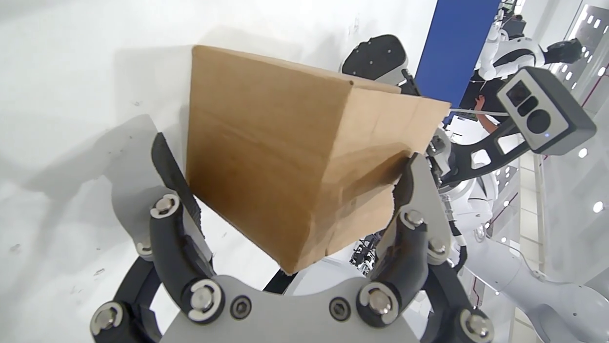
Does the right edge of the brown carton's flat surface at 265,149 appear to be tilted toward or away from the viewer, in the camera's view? Toward
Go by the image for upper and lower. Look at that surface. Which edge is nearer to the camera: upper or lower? Upper
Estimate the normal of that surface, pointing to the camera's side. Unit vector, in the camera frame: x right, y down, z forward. (-0.50, 0.31, -0.81)
